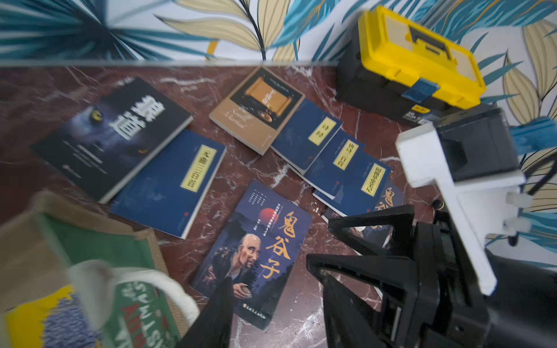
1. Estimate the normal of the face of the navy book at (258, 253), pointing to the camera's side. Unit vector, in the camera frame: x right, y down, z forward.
x=0.27, y=-0.37, z=-0.89
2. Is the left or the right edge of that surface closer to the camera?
The left edge
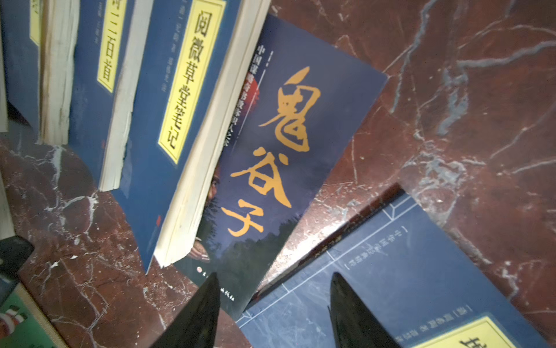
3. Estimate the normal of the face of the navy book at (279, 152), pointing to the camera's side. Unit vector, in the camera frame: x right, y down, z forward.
x=-0.27, y=0.22, z=-0.94
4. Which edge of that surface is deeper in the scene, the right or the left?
The left edge
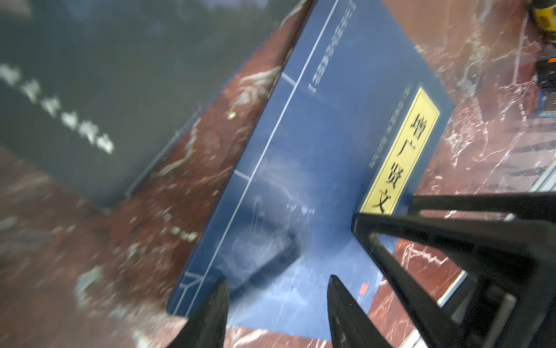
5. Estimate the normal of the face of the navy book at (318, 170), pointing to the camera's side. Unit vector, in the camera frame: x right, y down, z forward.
x=0.38, y=0.15, z=-0.91
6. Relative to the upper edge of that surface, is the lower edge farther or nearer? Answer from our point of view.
Farther
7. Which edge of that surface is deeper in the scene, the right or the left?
The right edge
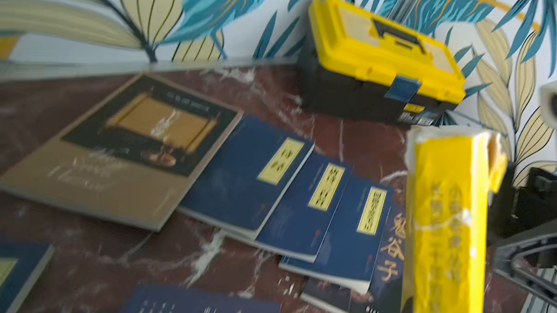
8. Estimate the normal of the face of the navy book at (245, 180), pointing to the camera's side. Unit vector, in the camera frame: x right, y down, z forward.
x=0.10, y=-0.64, z=-0.76
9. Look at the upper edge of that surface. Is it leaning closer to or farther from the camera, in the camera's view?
Farther
